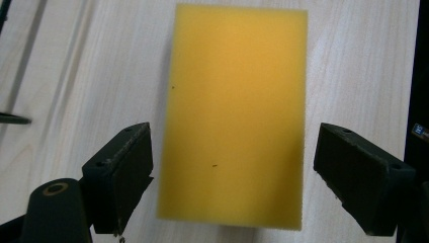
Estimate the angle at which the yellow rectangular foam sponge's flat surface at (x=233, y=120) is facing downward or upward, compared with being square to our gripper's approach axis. 23° upward
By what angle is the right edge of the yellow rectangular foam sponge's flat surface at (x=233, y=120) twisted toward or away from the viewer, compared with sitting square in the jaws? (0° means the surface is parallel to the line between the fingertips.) 1° toward the viewer
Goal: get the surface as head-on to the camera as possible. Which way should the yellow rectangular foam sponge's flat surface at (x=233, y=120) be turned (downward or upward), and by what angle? turn it 6° downward
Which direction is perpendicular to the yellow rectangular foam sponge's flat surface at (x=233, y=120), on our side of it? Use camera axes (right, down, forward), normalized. [-0.01, -0.10, -0.99]
